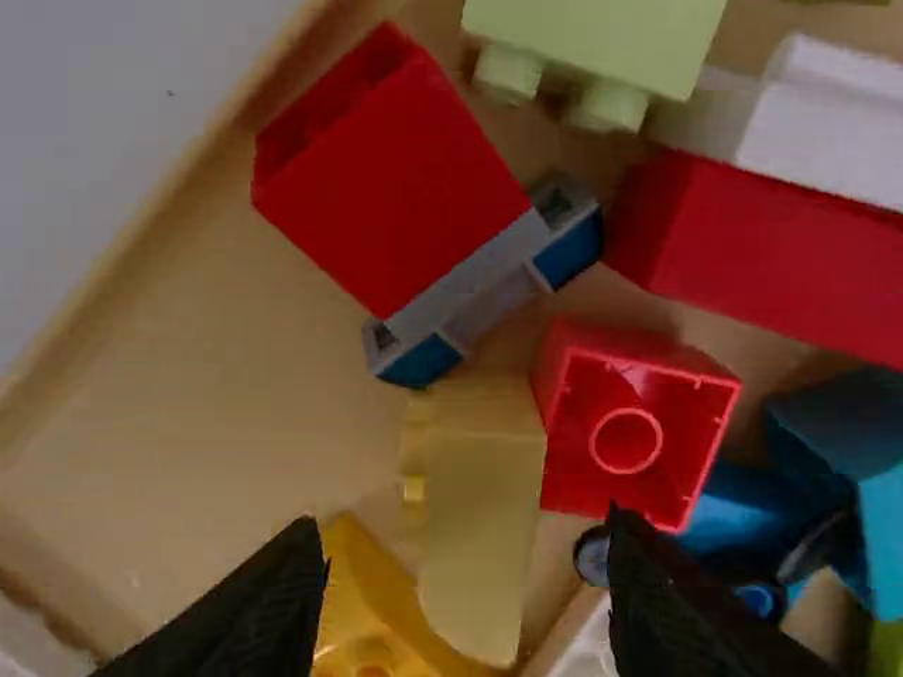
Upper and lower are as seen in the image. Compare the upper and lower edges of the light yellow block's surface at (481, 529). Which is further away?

lower

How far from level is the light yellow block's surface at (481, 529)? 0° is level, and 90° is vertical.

3°

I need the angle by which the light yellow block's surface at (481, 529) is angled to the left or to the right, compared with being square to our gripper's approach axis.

1° left

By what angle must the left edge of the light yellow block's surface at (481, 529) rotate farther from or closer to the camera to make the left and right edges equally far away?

0°

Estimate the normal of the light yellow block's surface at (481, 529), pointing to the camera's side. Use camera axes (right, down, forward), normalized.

[-0.04, 0.29, -0.95]

